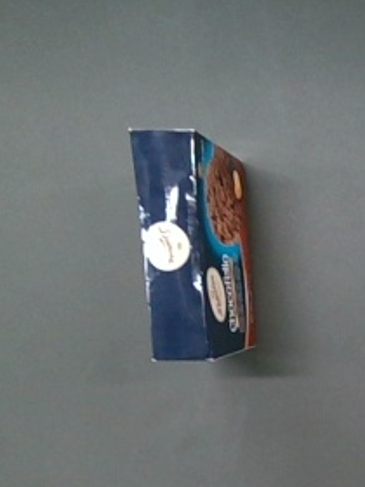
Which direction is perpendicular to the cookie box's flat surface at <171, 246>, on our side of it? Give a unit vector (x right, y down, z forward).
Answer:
(-0.18, -0.04, -0.98)
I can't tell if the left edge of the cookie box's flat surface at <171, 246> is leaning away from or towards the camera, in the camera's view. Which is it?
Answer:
Away from the camera.
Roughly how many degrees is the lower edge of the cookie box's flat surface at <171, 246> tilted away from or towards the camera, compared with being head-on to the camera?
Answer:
2° towards the camera.
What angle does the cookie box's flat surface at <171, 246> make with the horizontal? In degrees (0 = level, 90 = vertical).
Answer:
10°.
